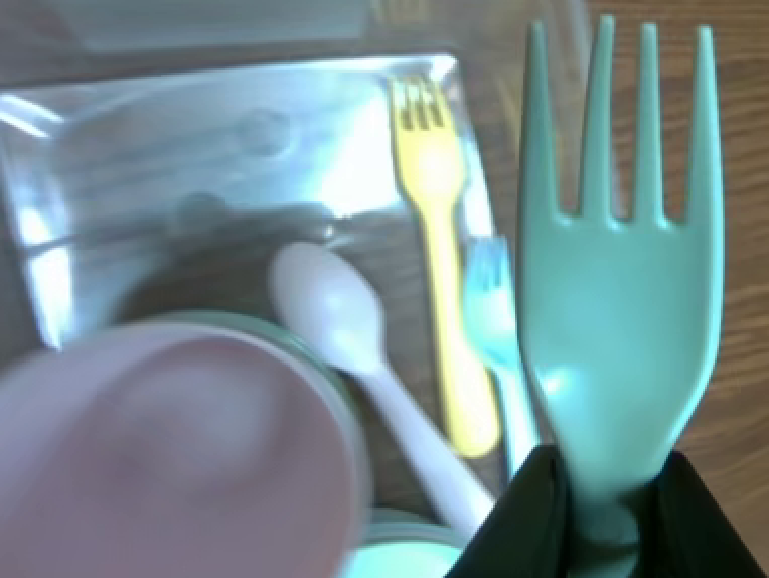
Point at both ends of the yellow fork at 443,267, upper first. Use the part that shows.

416,77 and 471,458

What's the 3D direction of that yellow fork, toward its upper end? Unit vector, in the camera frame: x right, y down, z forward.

(-0.16, -0.97, -0.16)

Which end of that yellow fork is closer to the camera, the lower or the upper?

the upper end

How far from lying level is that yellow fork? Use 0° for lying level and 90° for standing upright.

3 deg

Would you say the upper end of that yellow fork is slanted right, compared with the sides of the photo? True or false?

false

